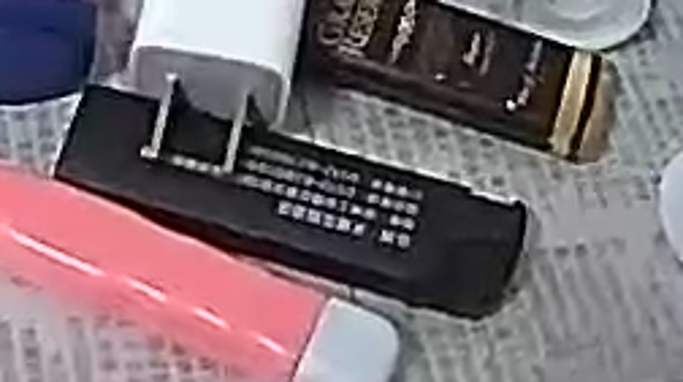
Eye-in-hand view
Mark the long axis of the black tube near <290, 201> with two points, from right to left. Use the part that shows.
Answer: <517, 277> and <63, 124>
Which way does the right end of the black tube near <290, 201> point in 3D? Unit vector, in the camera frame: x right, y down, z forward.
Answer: (0.95, 0.32, 0.05)
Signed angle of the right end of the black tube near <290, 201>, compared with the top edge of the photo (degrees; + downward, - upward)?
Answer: 19
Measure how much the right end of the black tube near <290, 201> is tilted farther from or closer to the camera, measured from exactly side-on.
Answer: 1 deg farther.
